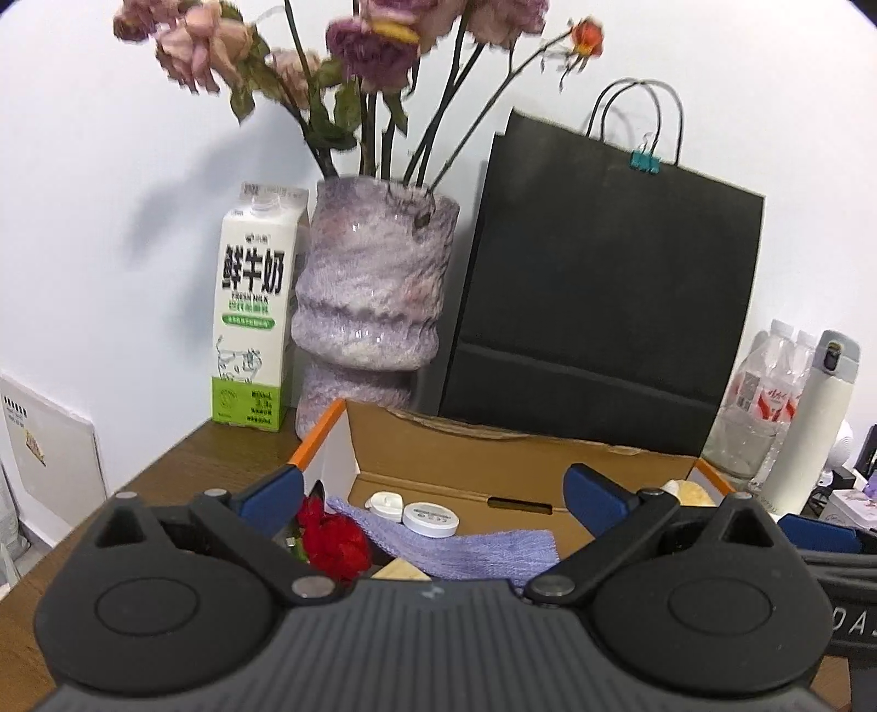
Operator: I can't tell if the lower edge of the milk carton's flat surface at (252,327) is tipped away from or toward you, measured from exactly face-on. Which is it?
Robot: away
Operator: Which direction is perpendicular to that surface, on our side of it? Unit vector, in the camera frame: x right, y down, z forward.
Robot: x=0.15, y=0.27, z=-0.95
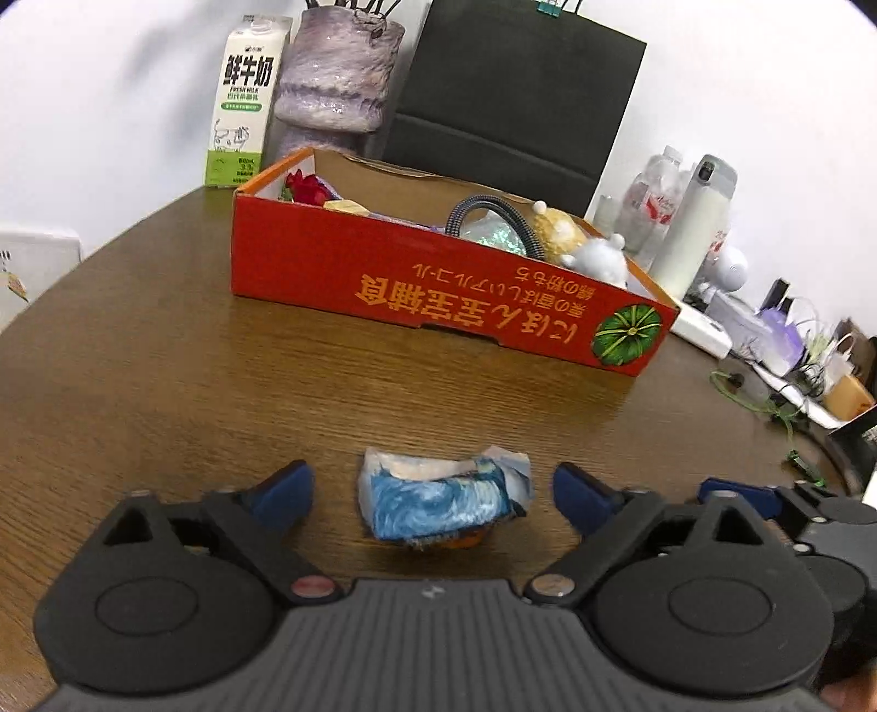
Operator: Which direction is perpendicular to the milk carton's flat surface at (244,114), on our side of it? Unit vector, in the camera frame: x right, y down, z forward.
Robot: x=0.24, y=0.60, z=-0.77
